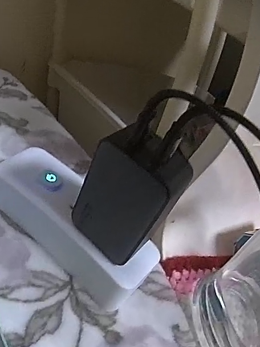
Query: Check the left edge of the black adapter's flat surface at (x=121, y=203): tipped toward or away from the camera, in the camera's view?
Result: Away from the camera
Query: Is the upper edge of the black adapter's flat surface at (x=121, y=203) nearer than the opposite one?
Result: Yep
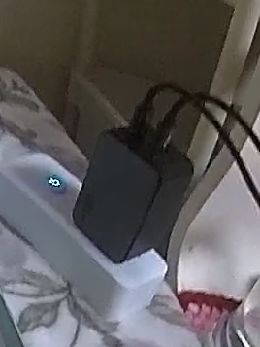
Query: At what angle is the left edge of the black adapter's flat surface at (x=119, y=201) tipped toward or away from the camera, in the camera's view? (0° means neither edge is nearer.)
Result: 35° away from the camera
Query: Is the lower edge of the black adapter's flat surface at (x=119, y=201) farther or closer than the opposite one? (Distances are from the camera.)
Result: Farther
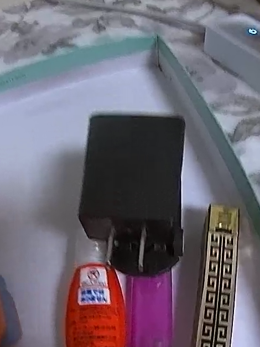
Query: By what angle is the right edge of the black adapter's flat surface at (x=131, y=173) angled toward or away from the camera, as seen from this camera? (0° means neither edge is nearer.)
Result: 4° toward the camera
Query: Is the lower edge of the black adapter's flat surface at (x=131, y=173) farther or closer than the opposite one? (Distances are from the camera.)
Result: Closer
